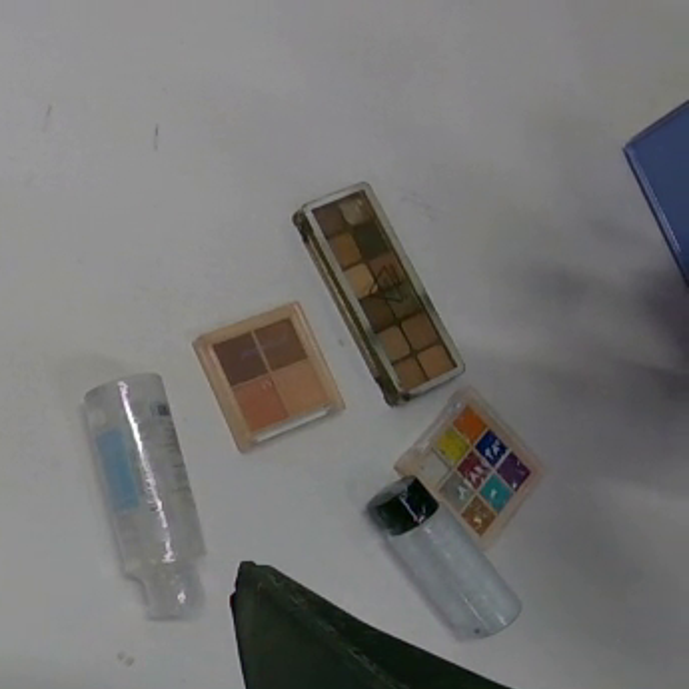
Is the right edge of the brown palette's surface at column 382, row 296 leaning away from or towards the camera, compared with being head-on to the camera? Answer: away
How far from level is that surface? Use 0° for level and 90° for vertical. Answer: 2 degrees
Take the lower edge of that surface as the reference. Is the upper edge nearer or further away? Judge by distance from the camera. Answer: further away
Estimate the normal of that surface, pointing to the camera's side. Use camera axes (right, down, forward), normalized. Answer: [0.50, -0.31, -0.81]
